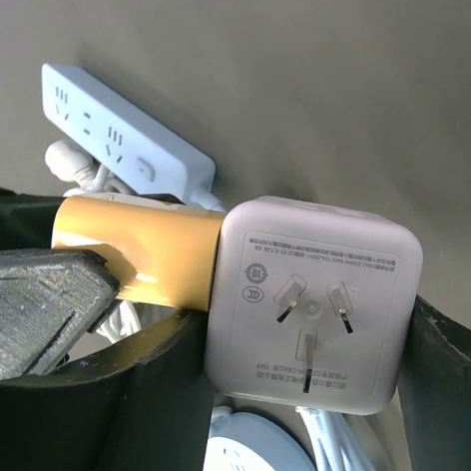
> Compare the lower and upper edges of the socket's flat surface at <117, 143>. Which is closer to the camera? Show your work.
Normal (right, down, forward): [-0.70, 0.27, -0.66]
Result: upper
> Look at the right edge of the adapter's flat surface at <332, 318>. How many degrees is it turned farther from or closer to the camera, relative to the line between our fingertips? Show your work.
Normal (right, down, forward): [-0.18, 0.08, -0.98]
Line between the fingertips: [0.98, 0.01, -0.20]
Result: 1° farther
